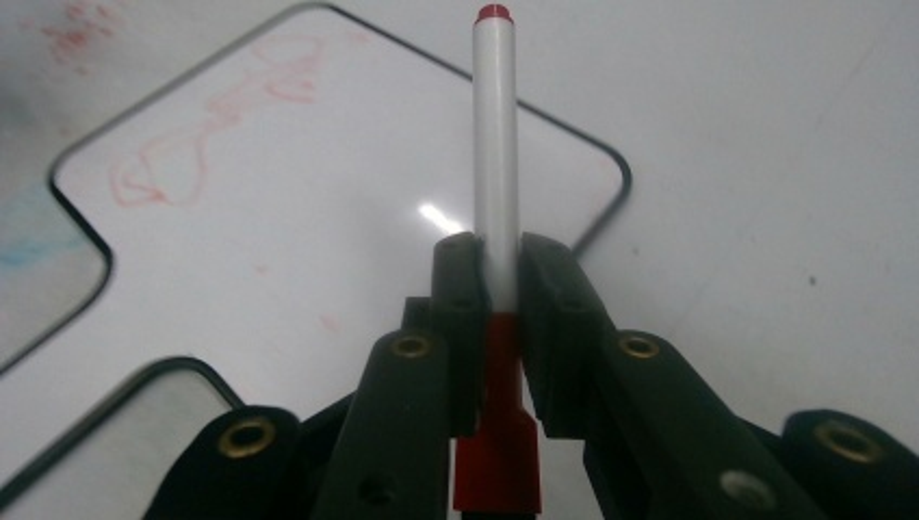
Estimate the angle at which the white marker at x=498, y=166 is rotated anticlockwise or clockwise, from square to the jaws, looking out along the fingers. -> 1 degree anticlockwise
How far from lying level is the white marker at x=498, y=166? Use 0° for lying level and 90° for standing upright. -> 24 degrees
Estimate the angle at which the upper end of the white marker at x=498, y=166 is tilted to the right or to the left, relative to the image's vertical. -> 1 degree to the left
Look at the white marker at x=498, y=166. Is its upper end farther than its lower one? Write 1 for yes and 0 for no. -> 1
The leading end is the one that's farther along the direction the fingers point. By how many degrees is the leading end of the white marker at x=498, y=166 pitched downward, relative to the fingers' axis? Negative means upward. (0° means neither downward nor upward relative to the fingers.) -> -66
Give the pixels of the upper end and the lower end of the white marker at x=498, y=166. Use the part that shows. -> x=495, y=5 and x=501, y=311
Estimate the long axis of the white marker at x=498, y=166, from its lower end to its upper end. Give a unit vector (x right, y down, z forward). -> (-0.01, -0.99, 0.11)
